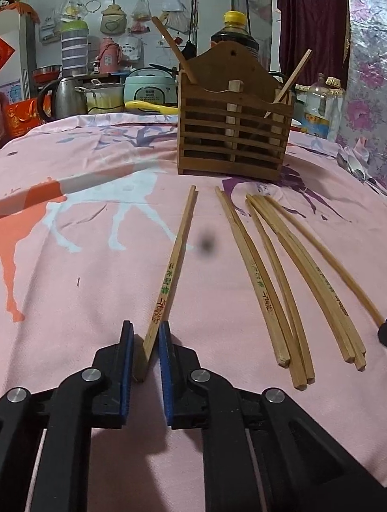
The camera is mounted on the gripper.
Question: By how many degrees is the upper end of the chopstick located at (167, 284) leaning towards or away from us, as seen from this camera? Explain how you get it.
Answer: Ends: upper (195, 185); lower (137, 381)
Axis, lower to upper (right, down, forward): [0.13, -0.63, 0.77]
Result: 53 deg away

